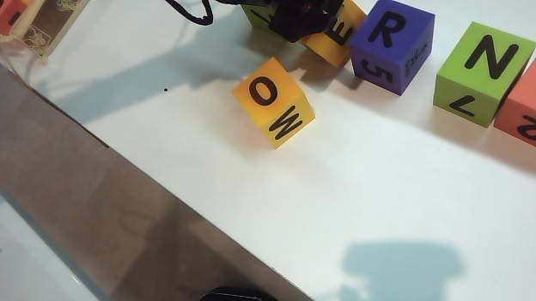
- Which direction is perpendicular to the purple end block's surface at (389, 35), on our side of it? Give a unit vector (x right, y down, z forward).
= (-0.33, -0.35, -0.88)
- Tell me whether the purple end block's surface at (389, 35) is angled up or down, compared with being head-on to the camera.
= up
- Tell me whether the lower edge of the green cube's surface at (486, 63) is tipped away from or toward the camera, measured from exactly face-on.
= toward
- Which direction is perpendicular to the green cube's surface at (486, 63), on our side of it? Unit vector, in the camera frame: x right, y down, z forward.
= (-0.32, -0.35, -0.88)
